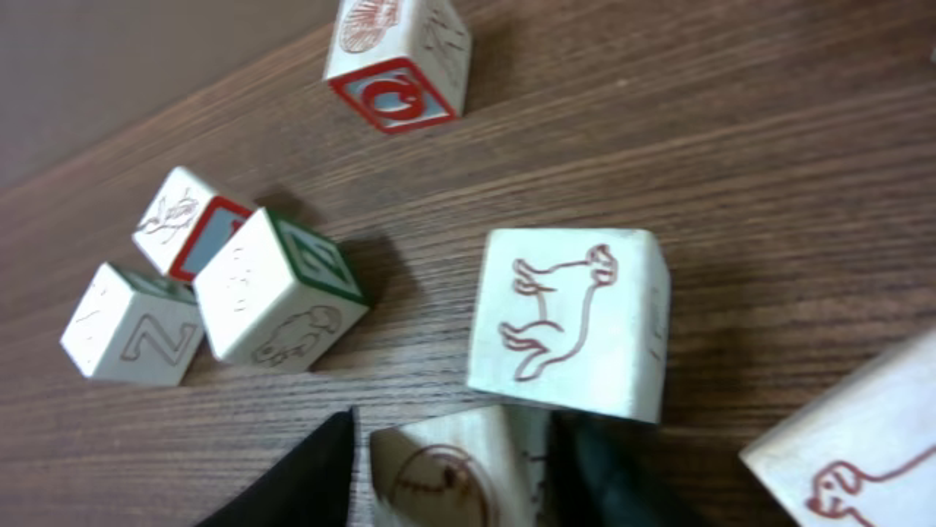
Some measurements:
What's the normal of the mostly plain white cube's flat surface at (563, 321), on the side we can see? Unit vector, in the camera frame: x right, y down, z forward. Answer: (-0.46, -0.20, -0.87)
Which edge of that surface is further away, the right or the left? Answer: The left edge
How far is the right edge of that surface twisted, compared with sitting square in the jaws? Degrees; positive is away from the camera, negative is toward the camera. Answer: -28
